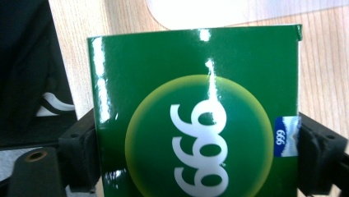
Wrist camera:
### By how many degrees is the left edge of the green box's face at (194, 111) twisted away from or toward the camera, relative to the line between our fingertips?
0°

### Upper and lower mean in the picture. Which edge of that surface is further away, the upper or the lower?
the lower edge

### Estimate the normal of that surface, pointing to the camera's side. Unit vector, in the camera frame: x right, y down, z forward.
x=0.01, y=0.13, z=-0.99

